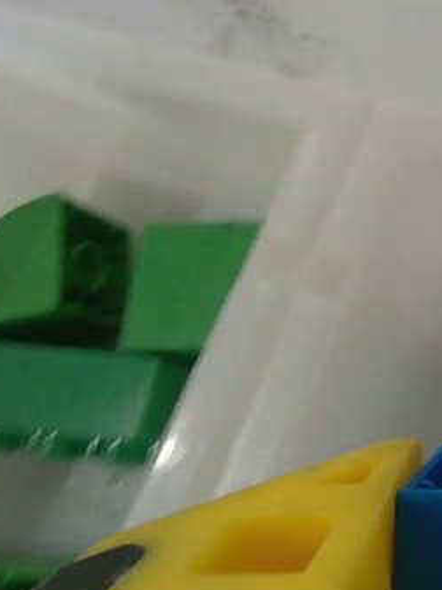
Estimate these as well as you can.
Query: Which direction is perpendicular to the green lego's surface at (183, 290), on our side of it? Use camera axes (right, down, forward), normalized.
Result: (-0.46, -0.24, -0.85)
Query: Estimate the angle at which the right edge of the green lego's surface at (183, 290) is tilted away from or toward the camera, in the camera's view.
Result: 31° toward
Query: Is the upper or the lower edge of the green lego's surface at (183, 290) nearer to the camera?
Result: lower
